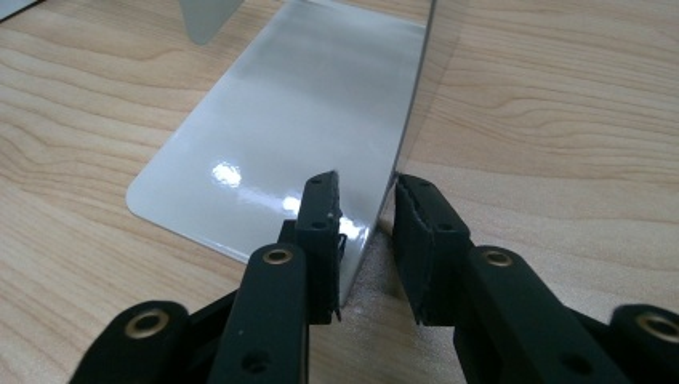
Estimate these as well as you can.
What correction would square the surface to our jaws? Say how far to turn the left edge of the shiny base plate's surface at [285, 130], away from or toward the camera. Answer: Turn it 1 degree toward the camera.
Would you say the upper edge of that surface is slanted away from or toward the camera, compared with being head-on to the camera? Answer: Away from the camera.
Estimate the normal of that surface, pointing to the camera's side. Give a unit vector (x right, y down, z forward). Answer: (-0.01, -0.51, -0.86)
